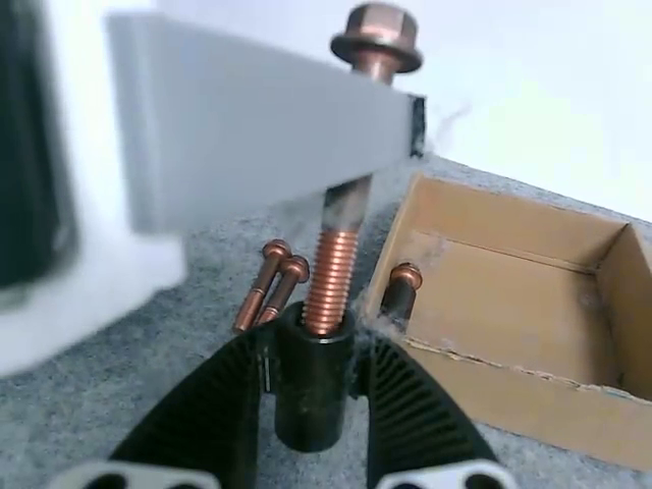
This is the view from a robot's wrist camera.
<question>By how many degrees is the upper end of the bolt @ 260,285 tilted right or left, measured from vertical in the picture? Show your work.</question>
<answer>Ends: upper 281,239; lower 239,333
Result: right by 24°</answer>
